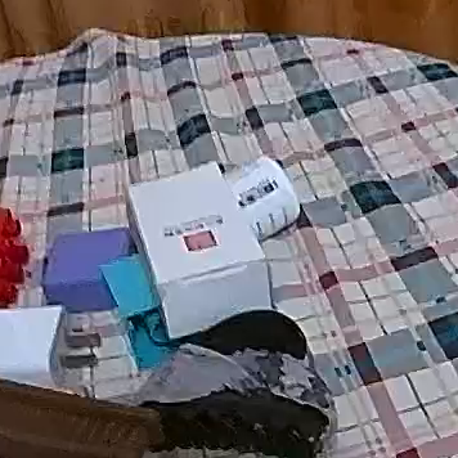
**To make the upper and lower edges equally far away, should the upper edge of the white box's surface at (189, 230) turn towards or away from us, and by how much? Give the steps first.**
Normal (right, down, forward): (-0.13, -0.82, -0.56)
Result: turn it 56° towards us

